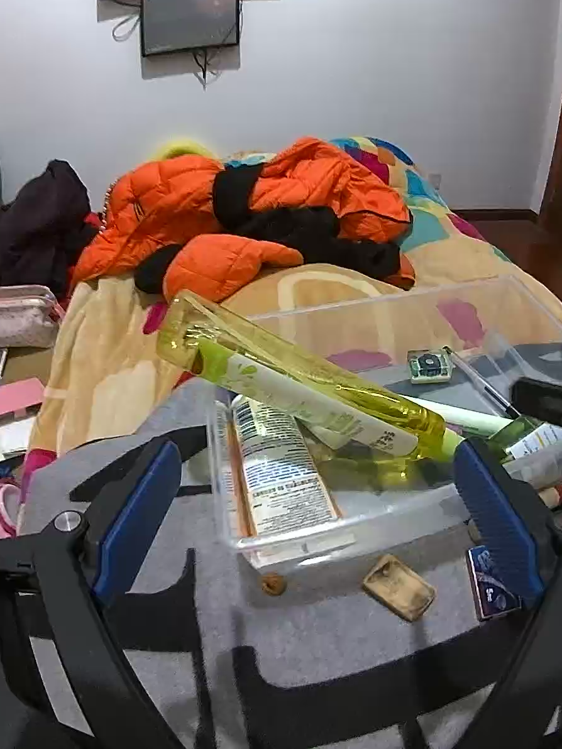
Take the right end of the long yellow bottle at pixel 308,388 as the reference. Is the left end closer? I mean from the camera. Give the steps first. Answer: Ends: left 163,320; right 456,451
Axis, right to left (right, down, forward): x=-0.90, y=-0.41, z=-0.14
Result: yep
